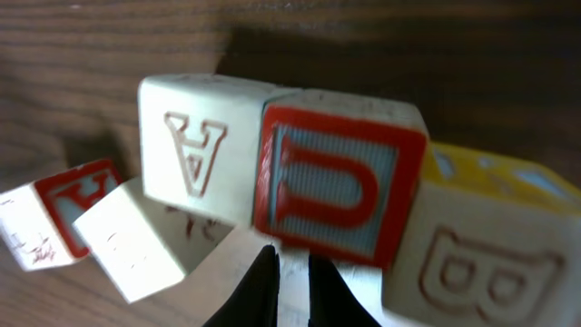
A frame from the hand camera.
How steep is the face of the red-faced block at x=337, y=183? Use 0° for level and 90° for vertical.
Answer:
3°
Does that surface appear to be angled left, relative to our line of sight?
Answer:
yes
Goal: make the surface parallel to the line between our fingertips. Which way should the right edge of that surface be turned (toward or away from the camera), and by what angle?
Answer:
turn it 19° away from the camera
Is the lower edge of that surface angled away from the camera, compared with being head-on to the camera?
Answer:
yes
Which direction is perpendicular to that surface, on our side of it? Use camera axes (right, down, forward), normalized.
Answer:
x=-0.33, y=0.27, z=-0.91
